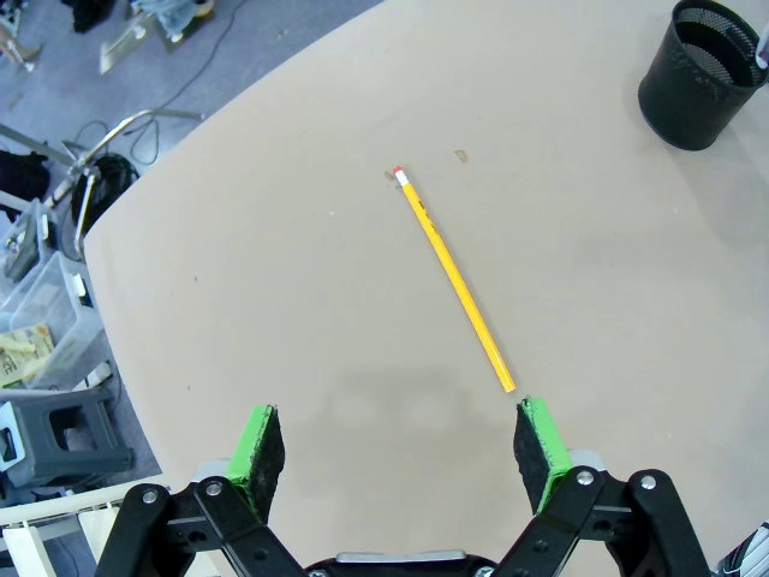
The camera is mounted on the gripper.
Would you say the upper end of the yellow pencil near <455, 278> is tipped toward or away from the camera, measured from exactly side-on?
Away from the camera.
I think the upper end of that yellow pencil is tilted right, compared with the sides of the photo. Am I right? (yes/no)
No.
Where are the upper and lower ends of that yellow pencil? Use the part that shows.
<396, 167> and <511, 391>
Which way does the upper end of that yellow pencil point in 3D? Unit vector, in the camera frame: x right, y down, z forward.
(-0.42, -0.88, 0.22)
